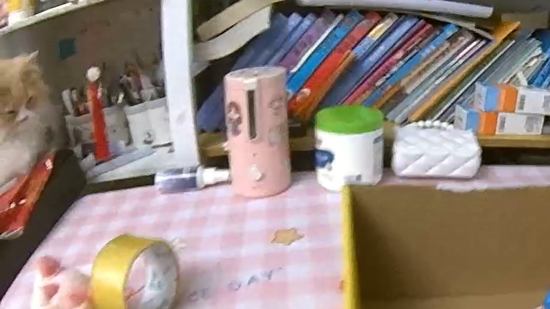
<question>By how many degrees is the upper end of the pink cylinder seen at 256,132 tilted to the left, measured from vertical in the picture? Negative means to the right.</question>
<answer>2</answer>
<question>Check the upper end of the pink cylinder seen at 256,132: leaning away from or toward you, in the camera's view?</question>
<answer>Toward</answer>
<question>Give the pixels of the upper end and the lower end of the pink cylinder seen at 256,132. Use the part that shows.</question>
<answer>256,67 and 260,197</answer>
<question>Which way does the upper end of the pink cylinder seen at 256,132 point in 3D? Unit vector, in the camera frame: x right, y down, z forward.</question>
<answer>x=-0.05, y=-0.94, z=-0.33</answer>
